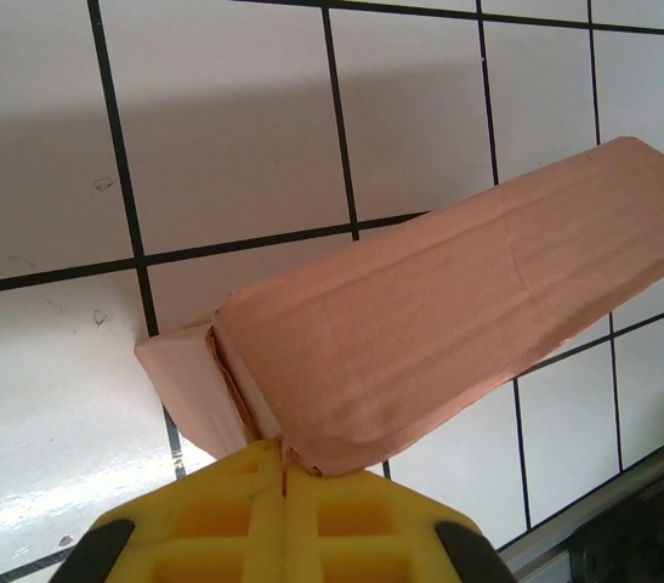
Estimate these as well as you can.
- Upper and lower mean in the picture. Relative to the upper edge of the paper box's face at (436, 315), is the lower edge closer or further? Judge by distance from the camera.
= closer
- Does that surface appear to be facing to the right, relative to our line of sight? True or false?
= true
